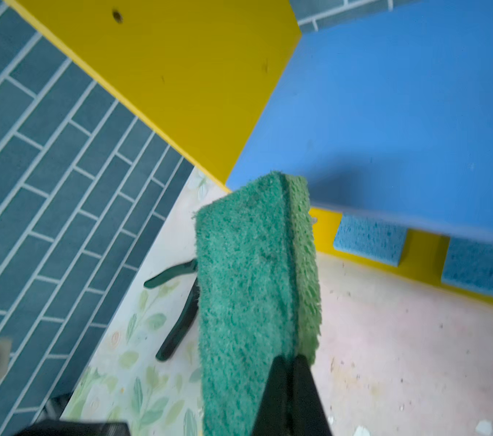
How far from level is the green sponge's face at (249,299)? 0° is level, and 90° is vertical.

12 degrees

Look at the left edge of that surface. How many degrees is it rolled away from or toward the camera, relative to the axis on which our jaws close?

away by 38 degrees

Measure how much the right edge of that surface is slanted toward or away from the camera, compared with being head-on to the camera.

toward by 45 degrees

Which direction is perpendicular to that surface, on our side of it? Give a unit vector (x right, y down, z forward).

(-0.71, -0.29, -0.64)

